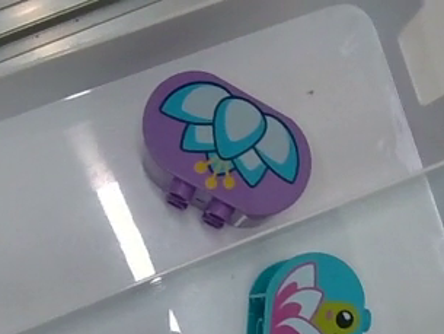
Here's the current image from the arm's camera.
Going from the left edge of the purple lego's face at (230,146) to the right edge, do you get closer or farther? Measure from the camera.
Farther
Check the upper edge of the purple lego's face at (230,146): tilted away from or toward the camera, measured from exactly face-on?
Away
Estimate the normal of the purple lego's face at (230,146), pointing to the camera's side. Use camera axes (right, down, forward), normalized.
[0.15, -0.22, -0.96]
